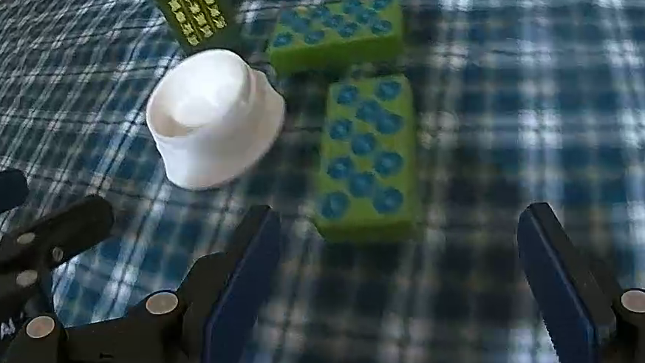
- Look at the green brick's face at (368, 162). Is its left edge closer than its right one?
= No.
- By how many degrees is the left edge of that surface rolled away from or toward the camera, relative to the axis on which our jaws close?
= 11 deg away.
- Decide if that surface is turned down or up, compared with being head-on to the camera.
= Up.
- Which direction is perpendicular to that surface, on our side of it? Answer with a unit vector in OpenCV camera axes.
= (-0.32, -0.49, -0.81)
